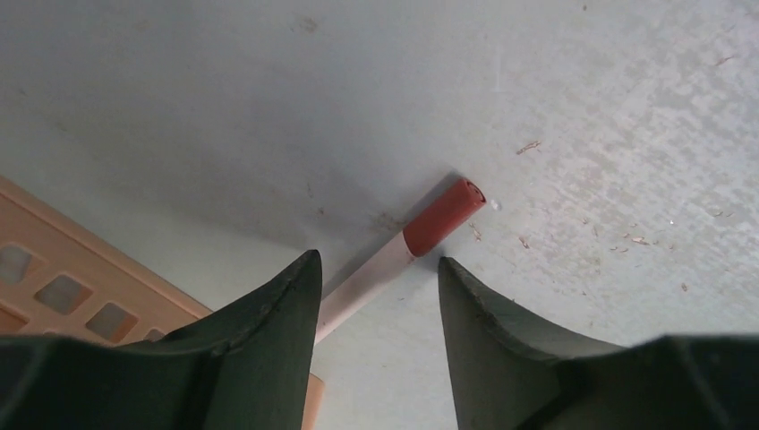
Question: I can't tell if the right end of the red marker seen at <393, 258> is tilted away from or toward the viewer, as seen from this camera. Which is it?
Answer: Toward the viewer

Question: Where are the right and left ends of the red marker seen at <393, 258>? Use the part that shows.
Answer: <477, 187> and <306, 331>

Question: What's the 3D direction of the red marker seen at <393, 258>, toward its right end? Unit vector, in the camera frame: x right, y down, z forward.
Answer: (0.63, -0.61, -0.48)

